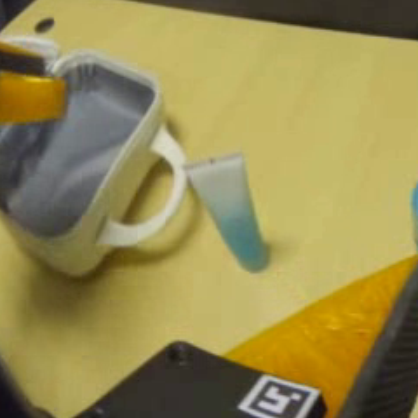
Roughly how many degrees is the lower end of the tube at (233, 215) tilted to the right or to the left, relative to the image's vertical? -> 22 degrees right
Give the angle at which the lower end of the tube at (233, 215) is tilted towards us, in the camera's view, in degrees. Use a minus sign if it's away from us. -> -46
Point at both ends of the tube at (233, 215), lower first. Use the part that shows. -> (258, 272) and (211, 156)
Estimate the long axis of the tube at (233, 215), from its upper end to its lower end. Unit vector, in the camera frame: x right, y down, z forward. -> (0.24, 0.68, 0.69)
